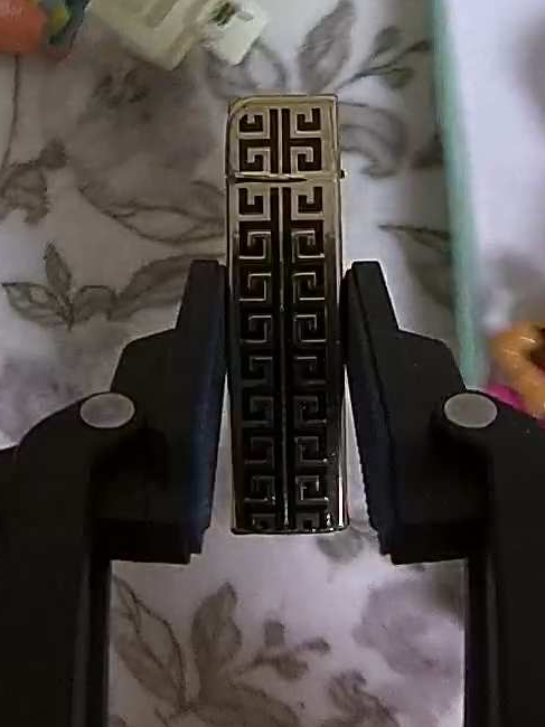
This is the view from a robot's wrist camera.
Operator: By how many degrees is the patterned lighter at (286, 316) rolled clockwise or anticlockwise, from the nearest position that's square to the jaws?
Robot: anticlockwise by 2 degrees
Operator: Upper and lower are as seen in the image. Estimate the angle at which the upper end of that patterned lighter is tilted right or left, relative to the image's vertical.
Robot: left by 2 degrees
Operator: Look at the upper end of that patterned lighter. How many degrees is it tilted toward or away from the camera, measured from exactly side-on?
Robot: toward by 6 degrees
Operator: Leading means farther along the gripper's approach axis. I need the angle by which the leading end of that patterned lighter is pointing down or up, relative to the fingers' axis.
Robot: up by 63 degrees
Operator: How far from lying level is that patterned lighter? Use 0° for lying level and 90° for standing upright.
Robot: 9 degrees
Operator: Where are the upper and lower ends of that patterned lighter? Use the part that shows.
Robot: (280, 95) and (292, 535)
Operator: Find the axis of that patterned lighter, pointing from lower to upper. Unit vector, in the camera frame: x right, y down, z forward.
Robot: (-0.03, -0.99, -0.16)
